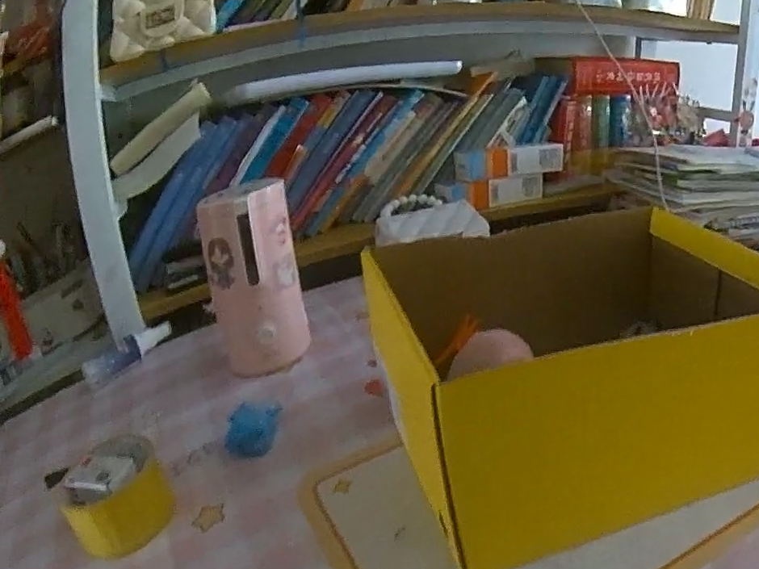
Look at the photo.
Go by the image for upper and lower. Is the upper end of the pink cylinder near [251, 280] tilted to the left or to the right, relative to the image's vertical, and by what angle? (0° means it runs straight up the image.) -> 10 degrees left
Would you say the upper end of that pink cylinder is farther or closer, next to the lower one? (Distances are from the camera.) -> closer
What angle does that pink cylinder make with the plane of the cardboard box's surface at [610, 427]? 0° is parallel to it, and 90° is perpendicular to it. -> 1 degree
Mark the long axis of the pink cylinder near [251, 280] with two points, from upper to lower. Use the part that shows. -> [237, 186] and [270, 373]
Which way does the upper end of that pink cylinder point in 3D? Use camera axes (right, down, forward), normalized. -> [-0.13, -0.94, -0.33]
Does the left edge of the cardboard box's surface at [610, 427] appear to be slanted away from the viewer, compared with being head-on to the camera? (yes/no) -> no
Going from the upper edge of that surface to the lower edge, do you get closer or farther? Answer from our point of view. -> farther
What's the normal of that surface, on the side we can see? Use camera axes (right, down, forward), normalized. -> [0.17, 0.32, -0.93]
